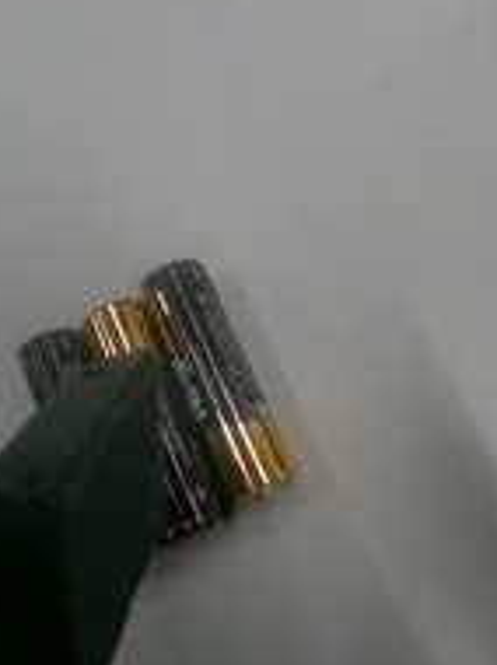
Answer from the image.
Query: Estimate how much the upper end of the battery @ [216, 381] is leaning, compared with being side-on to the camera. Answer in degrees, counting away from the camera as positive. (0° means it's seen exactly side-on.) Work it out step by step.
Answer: Ends: upper [161, 267]; lower [270, 494]
Axis, lower to upper (right, down, forward): (-0.42, -0.86, 0.28)
Result: 14
